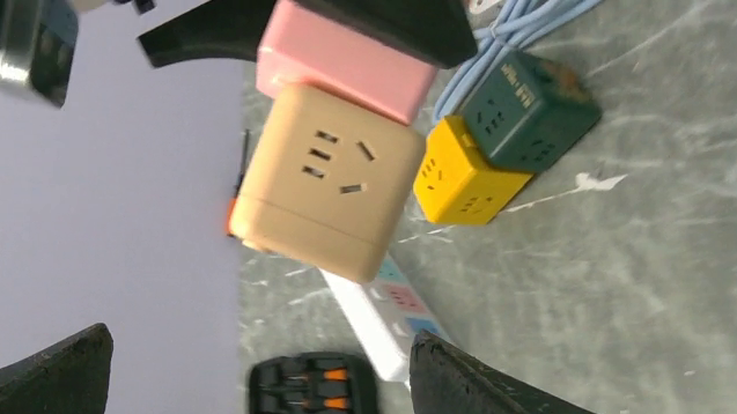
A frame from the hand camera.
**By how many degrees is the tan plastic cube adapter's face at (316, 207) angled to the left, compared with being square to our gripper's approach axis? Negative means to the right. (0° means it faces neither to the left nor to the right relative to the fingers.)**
-8

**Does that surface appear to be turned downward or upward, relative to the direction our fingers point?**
upward

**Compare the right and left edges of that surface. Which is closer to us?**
the left edge

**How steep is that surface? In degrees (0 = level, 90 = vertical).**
68 deg

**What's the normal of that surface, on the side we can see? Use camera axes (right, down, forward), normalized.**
[0.27, 0.00, -0.96]

